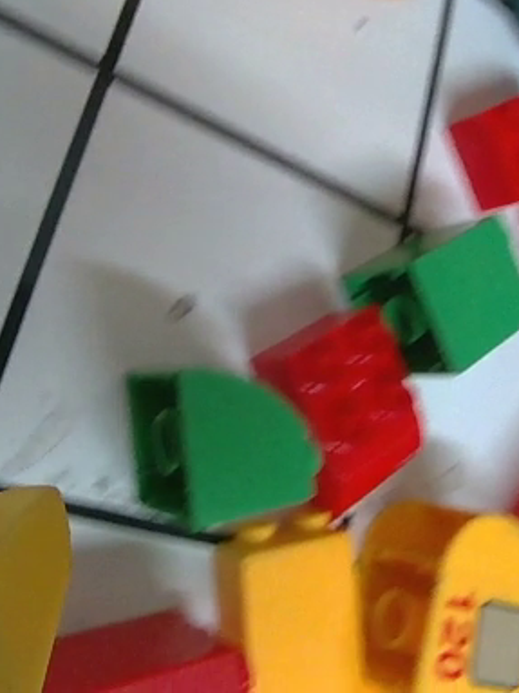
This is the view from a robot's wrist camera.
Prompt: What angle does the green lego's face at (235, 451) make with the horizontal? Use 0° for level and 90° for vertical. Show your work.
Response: Normal (right, down, forward): x=0.48, y=-0.03, z=-0.88
Up: x=0.50, y=-0.04, z=-0.87
Result: 1°

